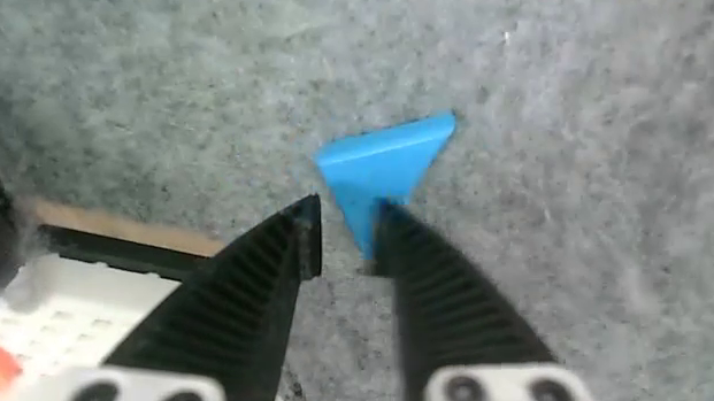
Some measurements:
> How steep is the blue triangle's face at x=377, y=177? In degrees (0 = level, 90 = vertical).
6°.
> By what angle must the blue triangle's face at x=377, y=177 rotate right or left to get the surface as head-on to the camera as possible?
Turn it left by 3°.
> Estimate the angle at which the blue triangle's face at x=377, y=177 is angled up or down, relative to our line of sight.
Down by 40°.
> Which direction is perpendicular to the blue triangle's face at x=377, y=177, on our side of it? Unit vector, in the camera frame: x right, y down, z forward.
x=0.01, y=0.68, z=-0.73
